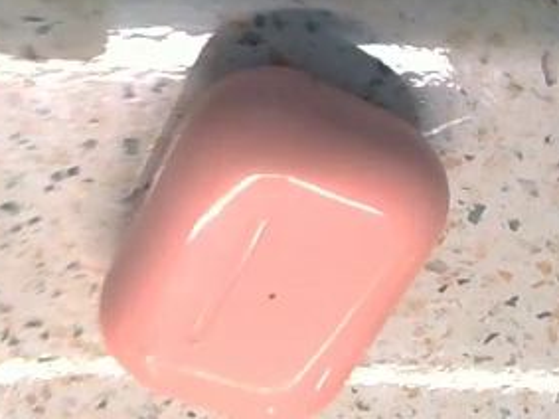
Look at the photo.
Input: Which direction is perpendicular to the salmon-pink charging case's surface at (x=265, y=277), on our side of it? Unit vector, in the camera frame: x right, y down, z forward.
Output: [0.02, 0.57, -0.82]
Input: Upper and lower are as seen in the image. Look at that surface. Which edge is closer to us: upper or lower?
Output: The upper edge.
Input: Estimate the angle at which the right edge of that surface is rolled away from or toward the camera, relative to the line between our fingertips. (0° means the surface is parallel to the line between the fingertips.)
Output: 0°.
